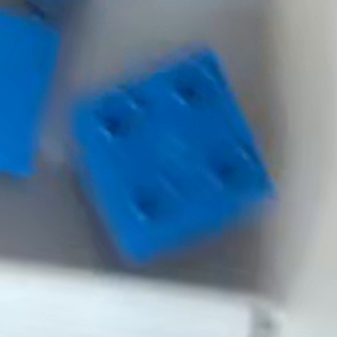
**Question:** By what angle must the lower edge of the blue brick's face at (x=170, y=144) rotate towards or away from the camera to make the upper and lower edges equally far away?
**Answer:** turn it 9 degrees away from the camera

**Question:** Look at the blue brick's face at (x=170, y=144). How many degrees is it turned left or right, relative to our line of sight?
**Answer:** 5 degrees right

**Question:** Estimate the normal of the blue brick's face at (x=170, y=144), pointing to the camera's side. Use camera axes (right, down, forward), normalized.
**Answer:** [0.08, -0.14, -0.99]

